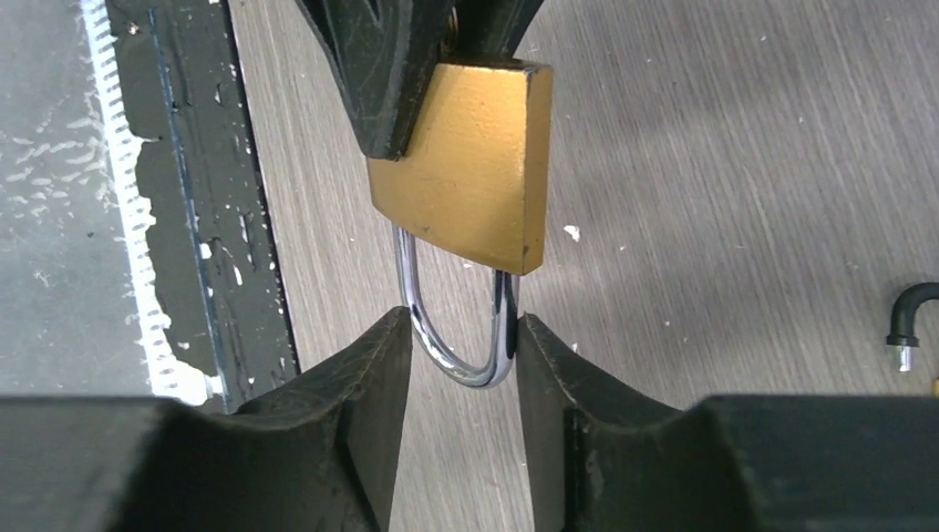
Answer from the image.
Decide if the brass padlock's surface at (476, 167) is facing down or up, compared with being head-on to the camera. down
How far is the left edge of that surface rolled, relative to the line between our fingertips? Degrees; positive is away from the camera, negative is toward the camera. 36
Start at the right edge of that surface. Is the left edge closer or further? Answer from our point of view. further
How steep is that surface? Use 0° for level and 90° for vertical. 34°
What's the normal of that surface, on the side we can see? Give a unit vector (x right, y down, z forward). (-0.60, 0.42, -0.68)
